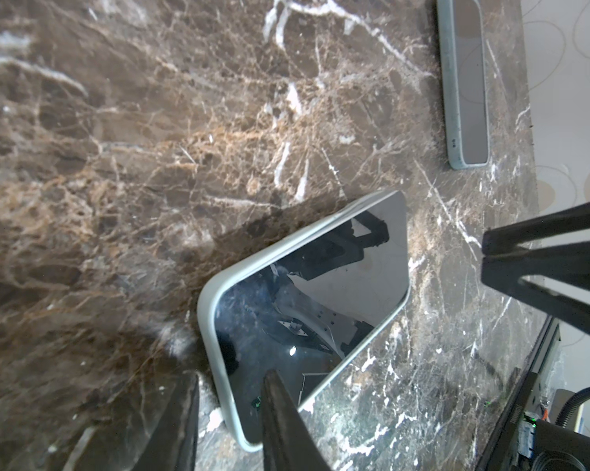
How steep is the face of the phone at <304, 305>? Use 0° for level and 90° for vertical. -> 4°.
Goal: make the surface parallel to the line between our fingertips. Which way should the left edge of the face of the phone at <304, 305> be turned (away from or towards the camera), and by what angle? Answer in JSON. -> {"turn": "away", "degrees": 33}
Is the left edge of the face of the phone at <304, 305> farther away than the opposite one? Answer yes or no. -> No.
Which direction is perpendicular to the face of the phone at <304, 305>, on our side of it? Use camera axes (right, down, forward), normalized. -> [0.74, 0.04, -0.67]
